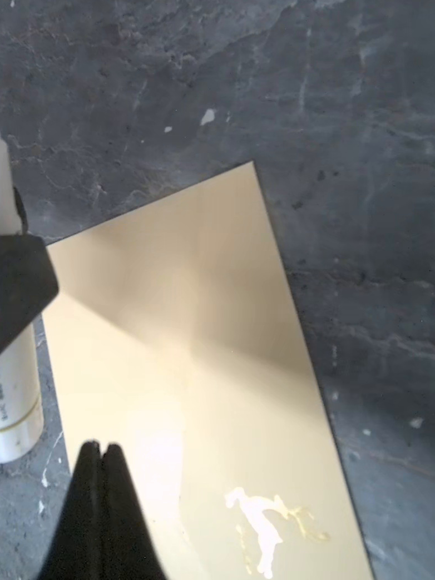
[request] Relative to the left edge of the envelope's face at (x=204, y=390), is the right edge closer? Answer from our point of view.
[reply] Yes.
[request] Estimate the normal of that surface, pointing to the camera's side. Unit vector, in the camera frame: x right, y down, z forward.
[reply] x=-0.29, y=0.06, z=-0.96
